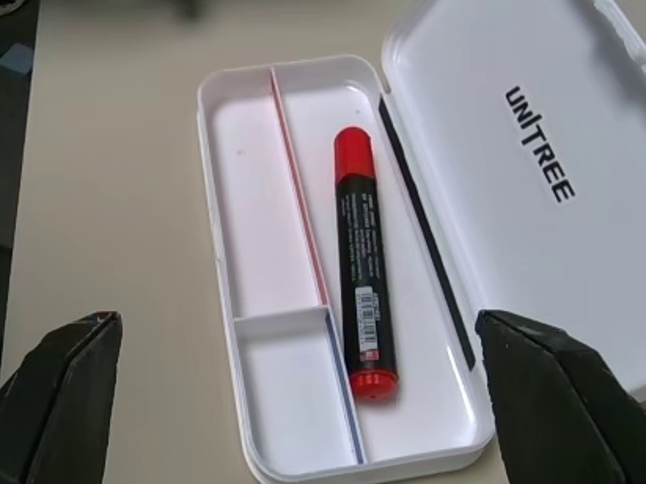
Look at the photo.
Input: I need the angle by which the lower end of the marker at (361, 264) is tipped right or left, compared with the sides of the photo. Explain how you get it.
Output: Ends: lower (370, 399); upper (352, 127)
Result: Right by 4°
